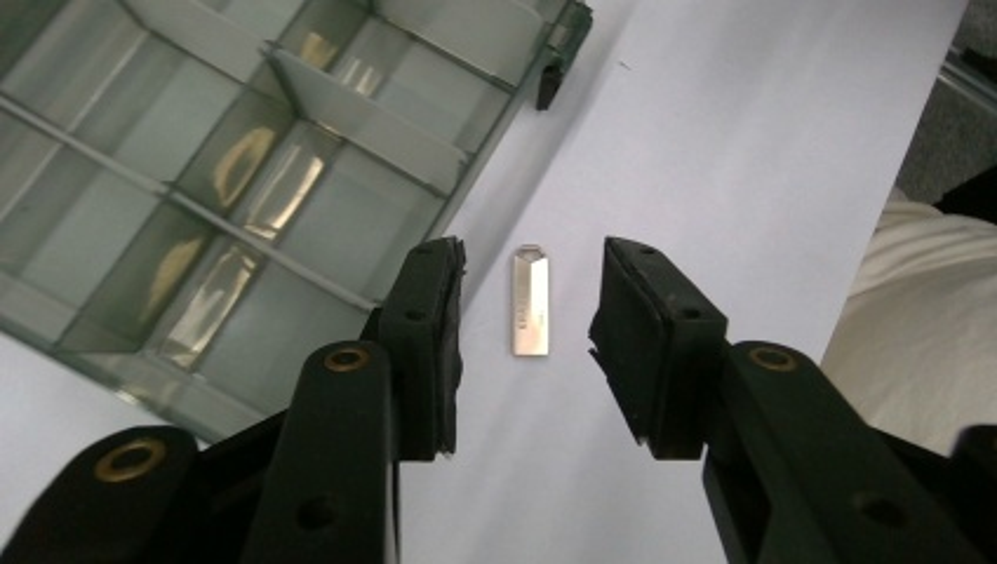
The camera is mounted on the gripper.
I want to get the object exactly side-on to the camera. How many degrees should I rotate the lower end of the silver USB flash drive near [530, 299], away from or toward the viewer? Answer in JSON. {"turn": "away", "degrees": 6}
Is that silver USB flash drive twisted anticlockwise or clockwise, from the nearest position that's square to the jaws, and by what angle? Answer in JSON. {"direction": "clockwise", "degrees": 1}
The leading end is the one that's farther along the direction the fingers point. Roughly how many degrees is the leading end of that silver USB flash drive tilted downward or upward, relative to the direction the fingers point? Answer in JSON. {"direction": "up", "degrees": 65}
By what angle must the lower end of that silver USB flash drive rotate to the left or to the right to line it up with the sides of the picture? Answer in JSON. {"turn": "none", "degrees": 0}
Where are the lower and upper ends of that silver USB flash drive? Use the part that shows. [530, 353] and [530, 245]
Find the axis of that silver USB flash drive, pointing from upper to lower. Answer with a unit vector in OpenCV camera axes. (-0.01, 0.99, -0.13)
